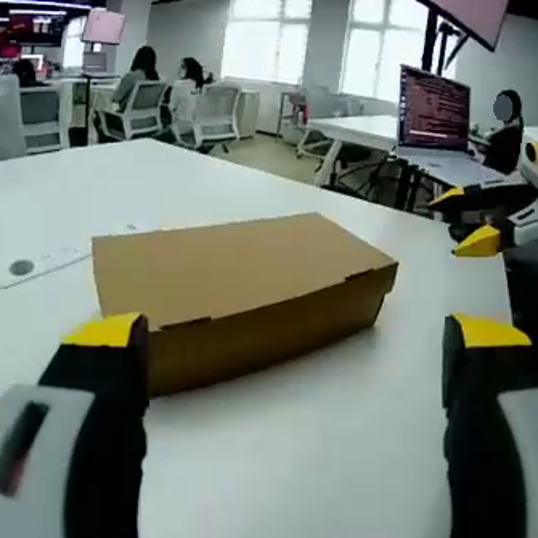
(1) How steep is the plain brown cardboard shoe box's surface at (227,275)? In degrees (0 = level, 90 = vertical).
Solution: 1°
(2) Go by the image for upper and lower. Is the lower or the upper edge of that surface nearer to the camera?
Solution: lower
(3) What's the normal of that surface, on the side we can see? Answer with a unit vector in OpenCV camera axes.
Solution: x=0.11, y=-0.84, z=-0.54
